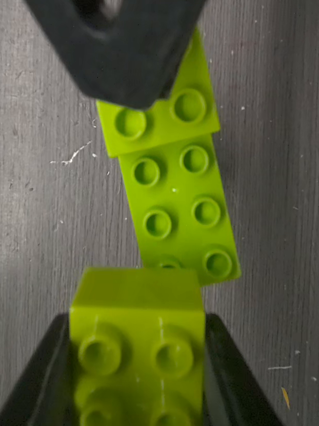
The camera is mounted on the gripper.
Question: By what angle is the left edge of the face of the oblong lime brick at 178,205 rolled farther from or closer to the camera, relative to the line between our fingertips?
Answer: 0 deg

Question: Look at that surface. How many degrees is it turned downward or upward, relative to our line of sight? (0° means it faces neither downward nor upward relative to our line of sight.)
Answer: 16 deg downward

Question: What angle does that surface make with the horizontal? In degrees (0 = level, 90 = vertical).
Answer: 3 deg

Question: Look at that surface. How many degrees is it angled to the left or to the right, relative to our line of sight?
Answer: 5 deg to the right

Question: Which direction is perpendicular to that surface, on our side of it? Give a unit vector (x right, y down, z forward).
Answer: x=0.03, y=0.30, z=-0.95

